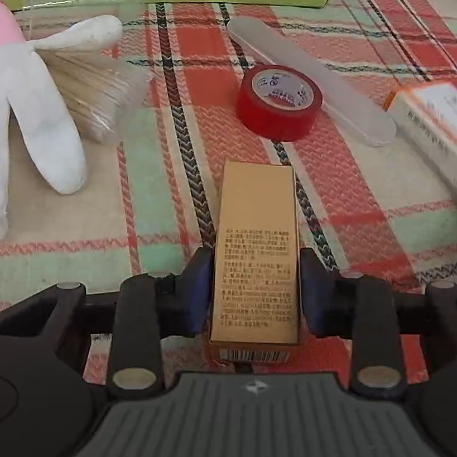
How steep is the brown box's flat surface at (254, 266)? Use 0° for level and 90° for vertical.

8 degrees.

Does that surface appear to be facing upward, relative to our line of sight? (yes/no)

Yes.

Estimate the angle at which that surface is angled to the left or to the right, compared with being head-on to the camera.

Right by 4 degrees.

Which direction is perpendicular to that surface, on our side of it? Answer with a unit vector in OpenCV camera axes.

[0.01, -0.53, -0.85]

